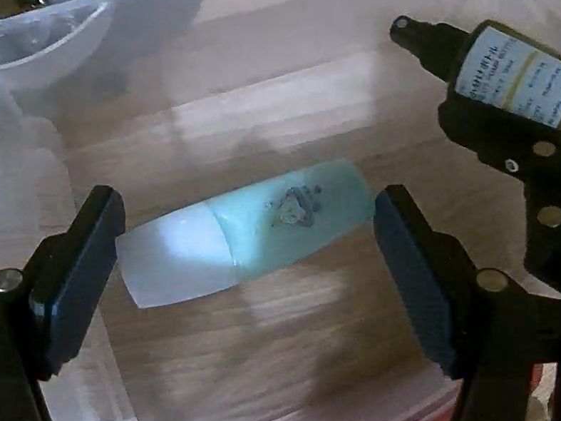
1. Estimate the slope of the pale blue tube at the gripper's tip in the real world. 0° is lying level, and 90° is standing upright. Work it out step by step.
Ends: left 124,281; right 367,179
Axis, right to left (right, down, forward): x=-0.88, y=0.39, z=-0.28
Up: x=0.10, y=-0.35, z=-0.93
Result: 2°
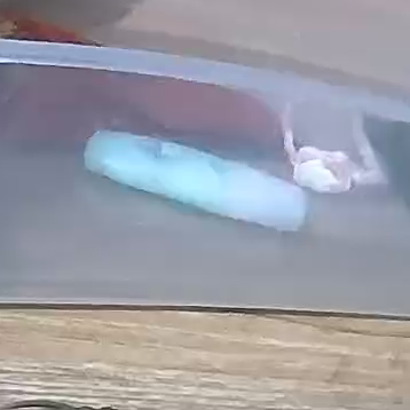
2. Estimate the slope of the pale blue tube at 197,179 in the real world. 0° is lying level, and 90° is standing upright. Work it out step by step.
Ends: left 86,144; right 305,218
Axis, right to left (right, down, forward): x=-0.79, y=-0.25, z=-0.57
Up: x=0.31, y=-0.79, z=-0.53
Result: 15°
